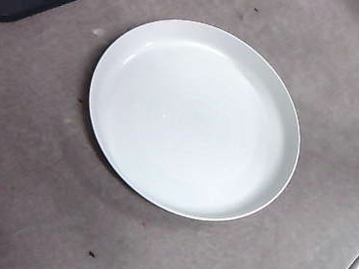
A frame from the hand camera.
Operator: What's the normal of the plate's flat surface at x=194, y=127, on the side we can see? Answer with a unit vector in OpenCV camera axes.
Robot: x=0.30, y=-0.40, z=-0.87
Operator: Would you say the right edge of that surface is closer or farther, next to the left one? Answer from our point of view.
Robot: Farther
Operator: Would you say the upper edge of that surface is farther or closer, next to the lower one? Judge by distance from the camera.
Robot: Farther
